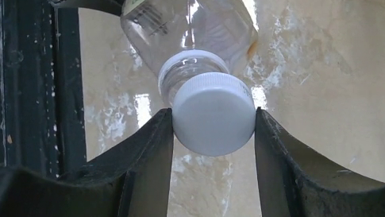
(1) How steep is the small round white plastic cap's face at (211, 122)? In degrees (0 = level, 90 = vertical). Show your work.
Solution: Normal (right, down, forward): x=-0.02, y=0.48, z=-0.88
Up: x=-0.07, y=-0.01, z=-1.00
Result: 29°
